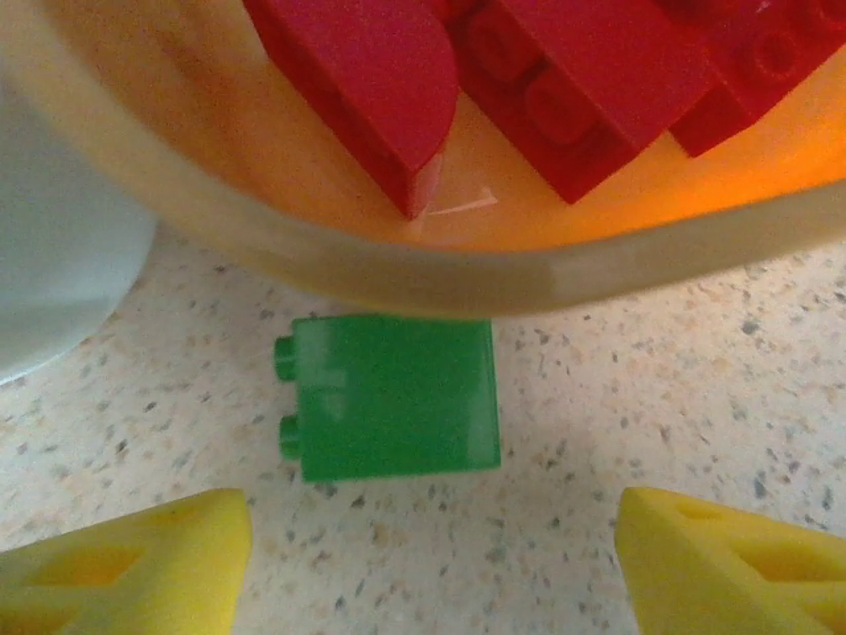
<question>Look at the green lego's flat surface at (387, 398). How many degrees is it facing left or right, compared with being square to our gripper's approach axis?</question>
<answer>Right by 2 degrees</answer>
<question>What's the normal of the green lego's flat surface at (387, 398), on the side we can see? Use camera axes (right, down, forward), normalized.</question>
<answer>(0.02, -0.04, -1.00)</answer>
